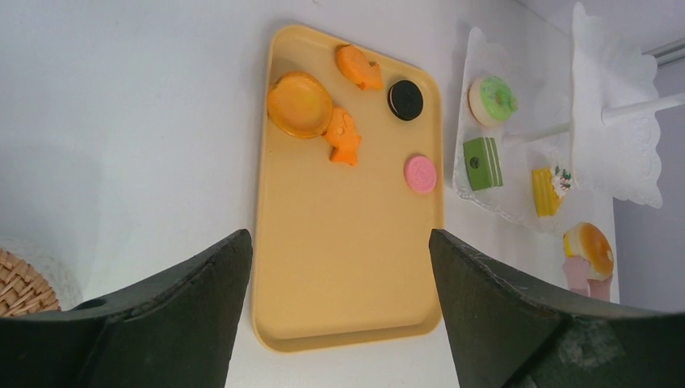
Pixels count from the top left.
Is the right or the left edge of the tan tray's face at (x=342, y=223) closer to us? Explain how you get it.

Normal (right, down, forward): [0.50, -0.12, -0.86]
Result: the left edge

